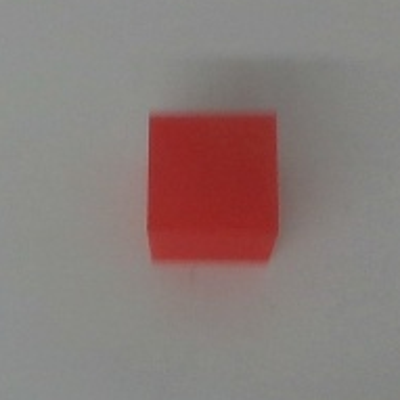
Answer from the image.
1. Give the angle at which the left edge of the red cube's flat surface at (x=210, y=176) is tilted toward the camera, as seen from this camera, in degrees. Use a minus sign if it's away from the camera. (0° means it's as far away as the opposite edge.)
1
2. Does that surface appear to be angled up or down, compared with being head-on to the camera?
up
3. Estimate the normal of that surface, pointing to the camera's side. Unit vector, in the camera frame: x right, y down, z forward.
[0.00, -0.30, -0.95]
